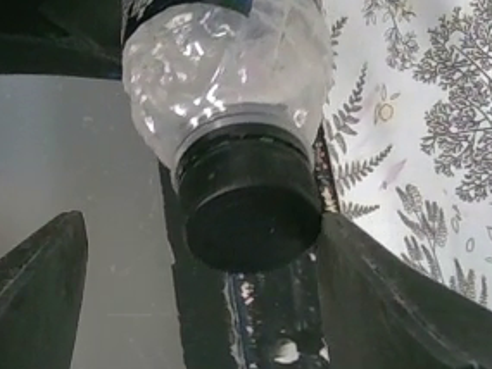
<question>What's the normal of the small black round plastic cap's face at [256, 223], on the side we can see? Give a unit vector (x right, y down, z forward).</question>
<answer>x=0.04, y=0.64, z=-0.76</answer>
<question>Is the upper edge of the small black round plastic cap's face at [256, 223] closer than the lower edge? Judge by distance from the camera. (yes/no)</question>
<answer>Yes.</answer>
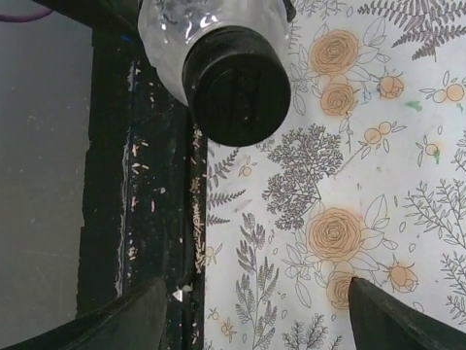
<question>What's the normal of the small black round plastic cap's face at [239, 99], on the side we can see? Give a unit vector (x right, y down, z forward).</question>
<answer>x=0.10, y=0.49, z=-0.86</answer>
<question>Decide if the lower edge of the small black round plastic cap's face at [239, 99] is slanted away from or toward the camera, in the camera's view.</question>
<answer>Away.</answer>
